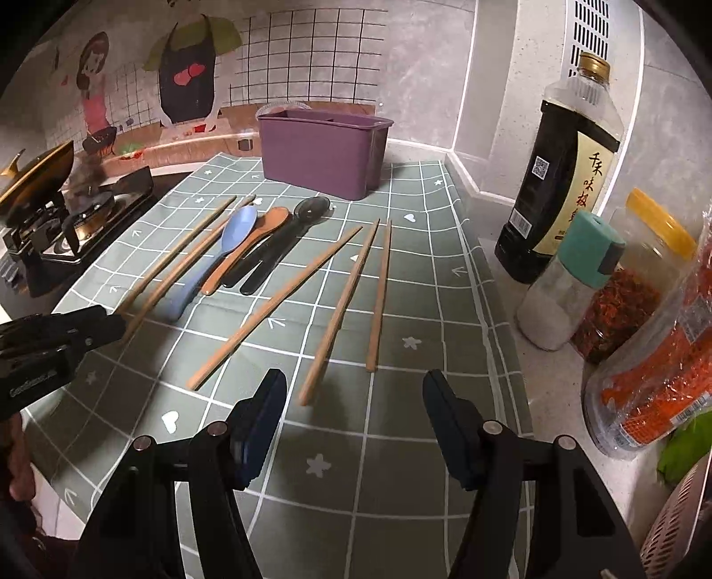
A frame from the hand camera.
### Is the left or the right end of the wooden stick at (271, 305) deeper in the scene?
the right end

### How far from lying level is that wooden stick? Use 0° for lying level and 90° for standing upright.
1°

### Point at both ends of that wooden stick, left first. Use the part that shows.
(188, 389) and (361, 225)

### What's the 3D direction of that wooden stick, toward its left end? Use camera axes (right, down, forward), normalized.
(-0.49, 0.57, -0.66)

